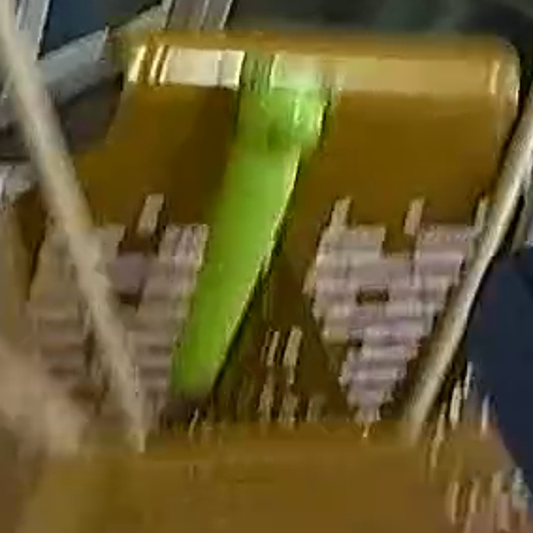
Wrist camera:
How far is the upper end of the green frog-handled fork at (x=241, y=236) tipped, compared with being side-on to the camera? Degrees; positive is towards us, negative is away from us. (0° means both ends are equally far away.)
29
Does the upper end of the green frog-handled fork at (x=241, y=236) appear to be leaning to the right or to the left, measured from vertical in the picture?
right
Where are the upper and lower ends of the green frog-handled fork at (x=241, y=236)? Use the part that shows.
(x=296, y=65) and (x=184, y=405)
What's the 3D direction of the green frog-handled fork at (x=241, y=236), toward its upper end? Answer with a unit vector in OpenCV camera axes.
[0.28, -0.83, -0.48]
